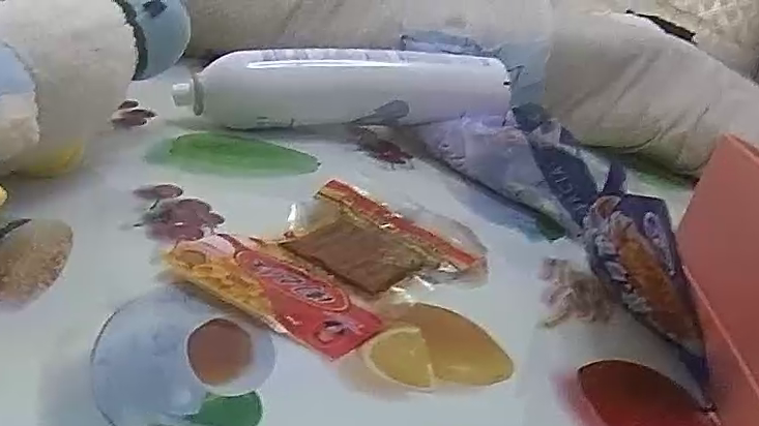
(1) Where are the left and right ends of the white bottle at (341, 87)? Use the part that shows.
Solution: (172, 98) and (510, 93)
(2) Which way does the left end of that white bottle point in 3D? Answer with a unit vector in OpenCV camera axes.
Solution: (-0.96, 0.04, -0.29)
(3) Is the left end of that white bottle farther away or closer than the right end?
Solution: Closer.
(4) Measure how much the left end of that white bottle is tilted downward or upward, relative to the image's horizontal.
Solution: 1° down.
